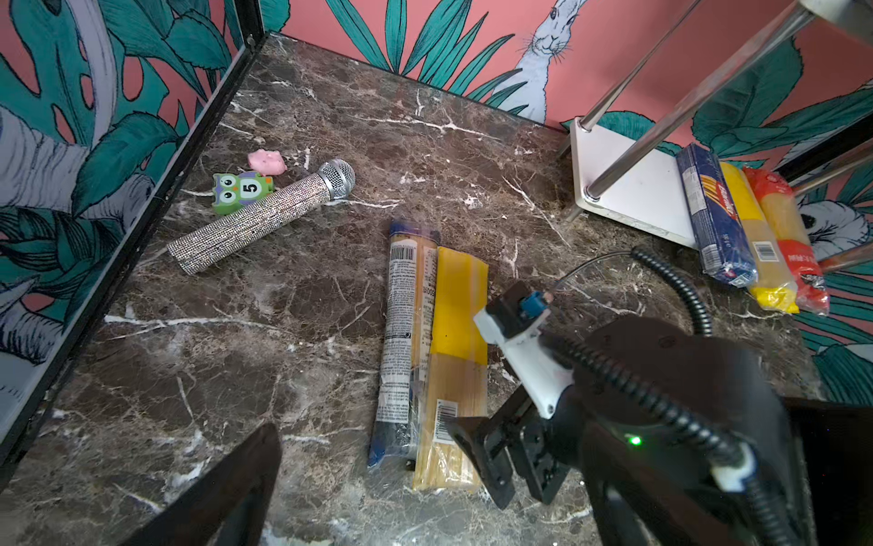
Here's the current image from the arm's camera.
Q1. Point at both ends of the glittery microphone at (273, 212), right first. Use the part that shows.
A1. (353, 171) and (176, 262)

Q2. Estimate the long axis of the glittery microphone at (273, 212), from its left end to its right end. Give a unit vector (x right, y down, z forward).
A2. (0.72, -0.54, 0.44)

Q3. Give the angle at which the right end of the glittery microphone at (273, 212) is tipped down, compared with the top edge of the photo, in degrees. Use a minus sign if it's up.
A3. -27

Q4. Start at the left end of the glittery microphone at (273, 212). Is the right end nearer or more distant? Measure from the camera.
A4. More distant

